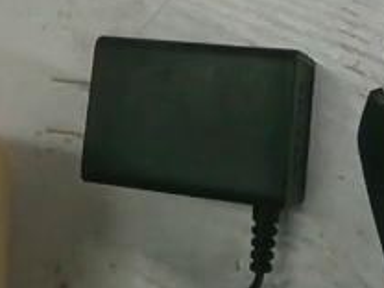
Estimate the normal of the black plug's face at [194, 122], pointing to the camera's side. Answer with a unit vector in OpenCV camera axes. (-0.28, 0.01, -0.96)
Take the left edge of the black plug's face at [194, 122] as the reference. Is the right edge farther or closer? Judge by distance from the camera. closer
